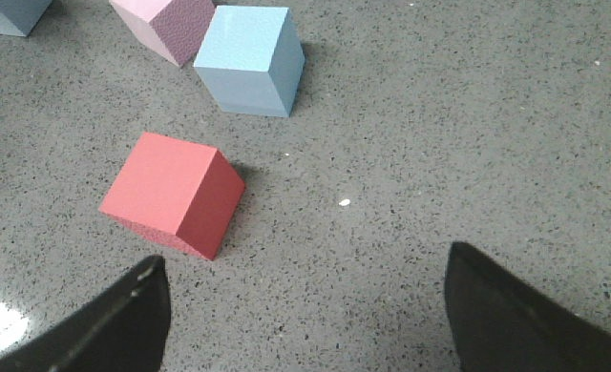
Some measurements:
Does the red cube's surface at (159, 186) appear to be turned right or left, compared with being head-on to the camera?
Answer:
Left.
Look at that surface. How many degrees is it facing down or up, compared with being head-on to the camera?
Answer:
27° up.
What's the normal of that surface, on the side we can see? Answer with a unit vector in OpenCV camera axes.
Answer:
x=-0.20, y=-0.40, z=-0.89
